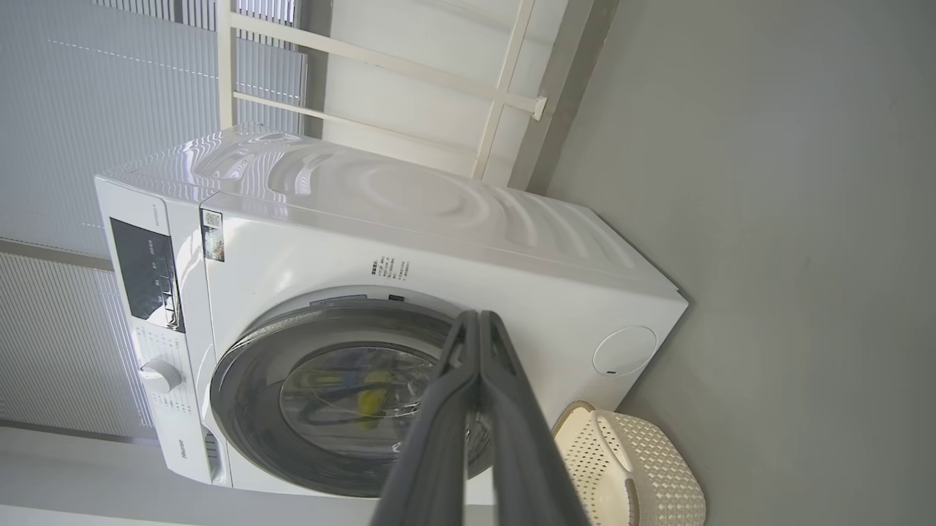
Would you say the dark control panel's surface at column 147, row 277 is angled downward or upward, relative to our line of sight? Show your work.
Normal (right, down, forward): x=-0.06, y=0.45, z=-0.89
Result: Downward.
